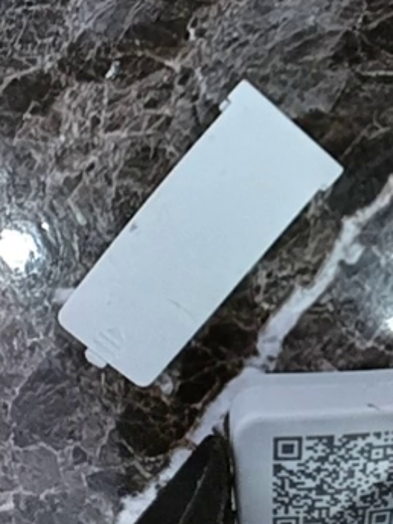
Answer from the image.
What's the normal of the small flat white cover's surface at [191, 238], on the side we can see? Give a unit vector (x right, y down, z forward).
[-0.03, 0.20, -0.98]
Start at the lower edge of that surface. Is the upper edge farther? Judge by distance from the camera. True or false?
False.
